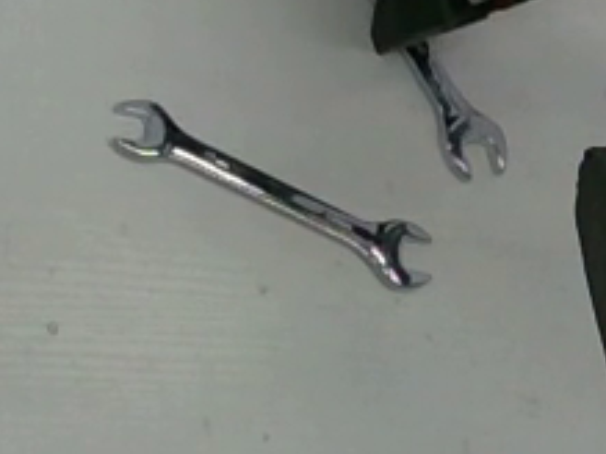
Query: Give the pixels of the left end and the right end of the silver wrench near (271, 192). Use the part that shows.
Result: (112, 114) and (432, 270)
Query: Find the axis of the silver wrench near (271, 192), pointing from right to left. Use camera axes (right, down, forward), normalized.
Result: x=-0.87, y=-0.41, z=-0.28
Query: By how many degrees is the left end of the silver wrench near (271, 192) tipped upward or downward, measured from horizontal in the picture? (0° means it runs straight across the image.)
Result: Upward by 26 degrees.
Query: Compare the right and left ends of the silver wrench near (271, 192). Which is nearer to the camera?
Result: The left end.
